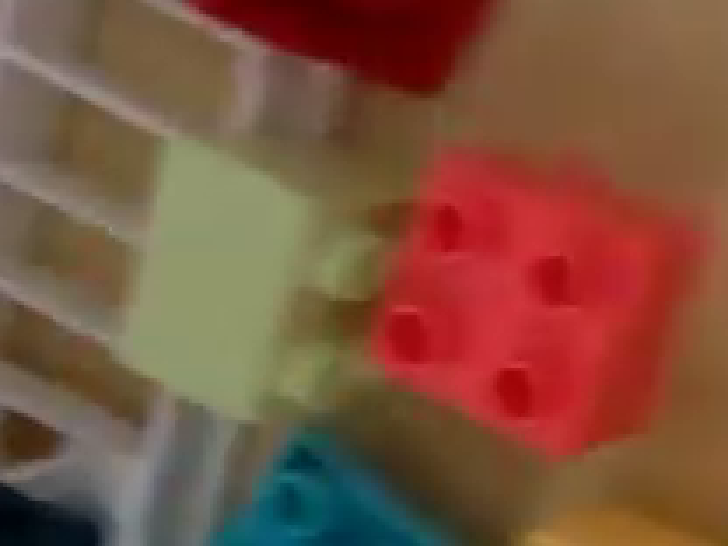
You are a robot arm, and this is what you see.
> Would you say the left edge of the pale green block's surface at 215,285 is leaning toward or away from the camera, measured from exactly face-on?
Away
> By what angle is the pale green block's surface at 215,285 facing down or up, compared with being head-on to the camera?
7 degrees down
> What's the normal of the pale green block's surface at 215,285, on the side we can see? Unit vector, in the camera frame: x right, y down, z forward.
[-0.60, 0.07, -0.80]
